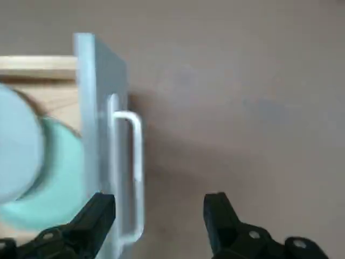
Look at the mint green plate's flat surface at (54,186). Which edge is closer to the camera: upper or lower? the upper edge
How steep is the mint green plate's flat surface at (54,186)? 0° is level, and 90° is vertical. 1 degree
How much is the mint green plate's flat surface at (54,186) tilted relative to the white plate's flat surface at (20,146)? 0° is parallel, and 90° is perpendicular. 4 degrees
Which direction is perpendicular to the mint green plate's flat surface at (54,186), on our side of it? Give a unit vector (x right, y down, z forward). x=0.01, y=0.11, z=-0.99
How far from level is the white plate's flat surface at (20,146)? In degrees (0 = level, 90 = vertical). 5 degrees
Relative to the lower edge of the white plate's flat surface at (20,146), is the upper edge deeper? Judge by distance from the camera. no
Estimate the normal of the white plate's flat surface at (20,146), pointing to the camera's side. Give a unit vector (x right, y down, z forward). x=0.07, y=0.09, z=-0.99
